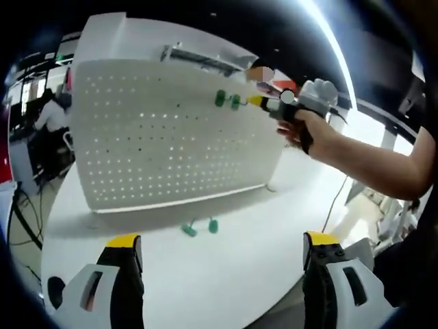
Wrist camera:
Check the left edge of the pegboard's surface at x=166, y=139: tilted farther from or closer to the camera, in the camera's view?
closer to the camera
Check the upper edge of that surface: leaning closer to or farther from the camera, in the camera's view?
closer to the camera
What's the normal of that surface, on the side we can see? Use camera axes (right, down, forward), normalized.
(0.52, 0.46, -0.72)
